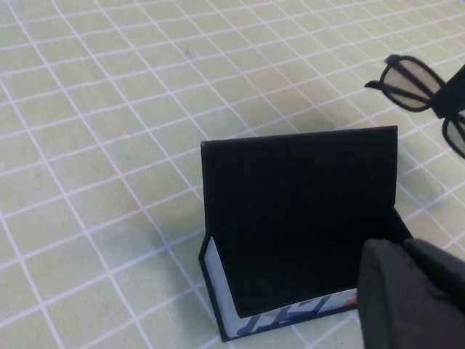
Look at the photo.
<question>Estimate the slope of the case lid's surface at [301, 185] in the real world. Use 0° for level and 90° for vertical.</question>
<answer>51°</answer>
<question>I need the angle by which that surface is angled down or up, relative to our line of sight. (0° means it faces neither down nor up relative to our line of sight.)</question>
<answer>Down by 13°</answer>
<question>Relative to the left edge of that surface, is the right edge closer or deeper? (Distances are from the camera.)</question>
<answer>Deeper</answer>
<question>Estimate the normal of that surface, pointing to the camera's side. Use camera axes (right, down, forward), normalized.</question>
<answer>(0.34, 0.18, -0.92)</answer>
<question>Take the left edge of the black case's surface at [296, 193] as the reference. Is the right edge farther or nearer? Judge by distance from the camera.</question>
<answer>Farther</answer>
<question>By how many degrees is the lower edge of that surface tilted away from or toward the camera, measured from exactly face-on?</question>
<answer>Away from the camera by 14°</answer>
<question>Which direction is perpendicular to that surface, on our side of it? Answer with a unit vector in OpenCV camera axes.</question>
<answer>(0.33, 0.17, -0.93)</answer>
